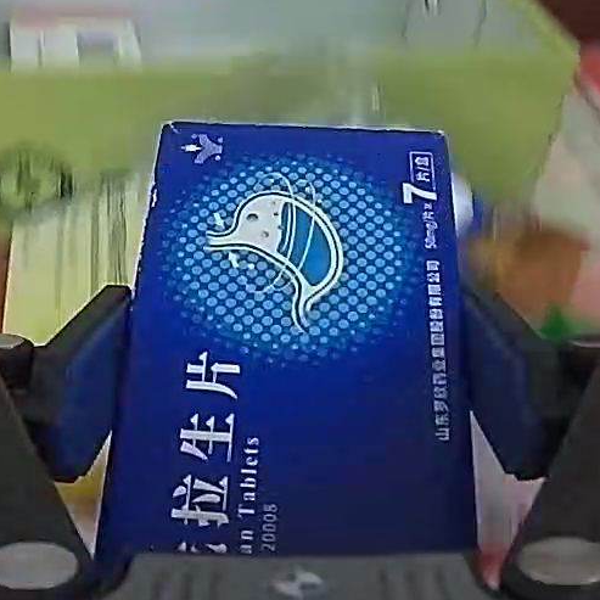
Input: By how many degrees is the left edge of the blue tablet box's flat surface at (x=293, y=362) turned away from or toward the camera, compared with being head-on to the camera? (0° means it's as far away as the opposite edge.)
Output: 0 deg
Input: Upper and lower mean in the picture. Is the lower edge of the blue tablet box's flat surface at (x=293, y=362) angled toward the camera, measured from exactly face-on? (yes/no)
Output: Yes
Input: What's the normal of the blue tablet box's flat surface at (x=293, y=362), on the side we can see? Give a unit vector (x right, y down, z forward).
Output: (0.01, -0.45, -0.90)
